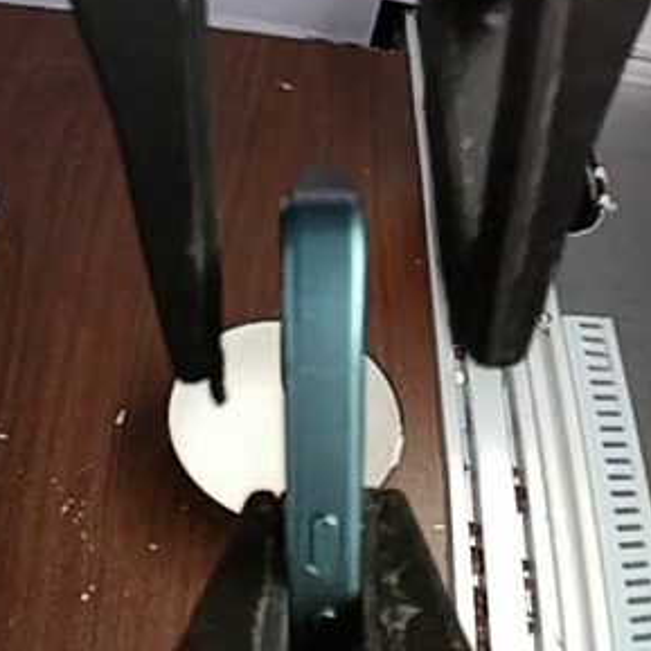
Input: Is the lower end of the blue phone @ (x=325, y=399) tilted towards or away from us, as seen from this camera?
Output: away
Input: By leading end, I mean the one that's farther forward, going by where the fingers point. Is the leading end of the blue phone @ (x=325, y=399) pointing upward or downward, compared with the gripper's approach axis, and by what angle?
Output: up by 57 degrees
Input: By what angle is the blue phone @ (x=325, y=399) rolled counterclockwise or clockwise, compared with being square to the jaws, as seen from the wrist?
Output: 0 degrees
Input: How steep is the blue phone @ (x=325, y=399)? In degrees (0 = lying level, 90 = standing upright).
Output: 38 degrees
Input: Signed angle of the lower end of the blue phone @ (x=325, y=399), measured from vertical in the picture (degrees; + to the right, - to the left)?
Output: 0
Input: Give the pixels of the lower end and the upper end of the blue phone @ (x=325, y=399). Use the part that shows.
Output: (x=325, y=629) and (x=325, y=170)
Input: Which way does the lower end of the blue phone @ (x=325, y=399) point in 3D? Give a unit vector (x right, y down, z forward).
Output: [0.00, 0.99, 0.11]
